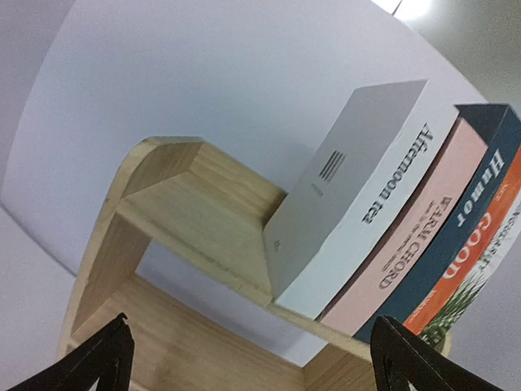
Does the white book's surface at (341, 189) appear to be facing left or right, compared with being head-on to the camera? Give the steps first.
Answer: Normal (right, down, forward): [-0.85, -0.48, -0.22]
Result: left
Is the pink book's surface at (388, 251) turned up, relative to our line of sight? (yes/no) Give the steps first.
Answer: Normal (right, down, forward): [0.03, 0.28, -0.96]
Result: no
